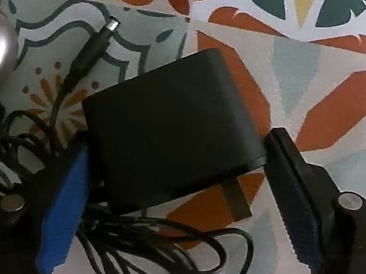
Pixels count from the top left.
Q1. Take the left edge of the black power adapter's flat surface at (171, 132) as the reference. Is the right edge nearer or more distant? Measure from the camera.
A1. Nearer.

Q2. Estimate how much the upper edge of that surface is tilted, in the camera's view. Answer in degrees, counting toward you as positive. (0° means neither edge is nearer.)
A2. -4

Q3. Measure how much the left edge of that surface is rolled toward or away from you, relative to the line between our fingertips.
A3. Away by 9 degrees.

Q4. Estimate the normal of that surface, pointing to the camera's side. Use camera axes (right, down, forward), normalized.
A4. [-0.14, -0.05, -0.99]

